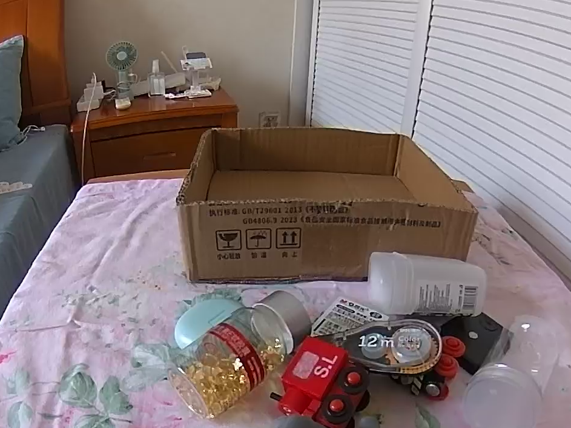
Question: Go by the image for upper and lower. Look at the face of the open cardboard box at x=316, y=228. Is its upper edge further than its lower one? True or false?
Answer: false

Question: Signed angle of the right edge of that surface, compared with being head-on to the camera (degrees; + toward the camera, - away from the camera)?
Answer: -8

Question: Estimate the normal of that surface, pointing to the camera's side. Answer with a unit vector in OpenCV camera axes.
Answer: x=0.07, y=0.44, z=-0.89

